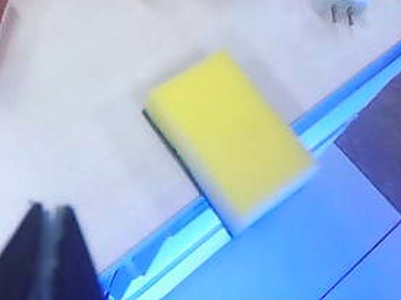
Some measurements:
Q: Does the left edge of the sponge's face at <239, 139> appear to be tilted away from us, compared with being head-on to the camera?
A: no
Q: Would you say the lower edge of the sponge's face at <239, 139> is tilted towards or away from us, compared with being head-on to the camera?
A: towards us
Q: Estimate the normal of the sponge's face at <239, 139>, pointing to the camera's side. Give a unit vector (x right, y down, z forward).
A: (0.20, -0.35, -0.92)
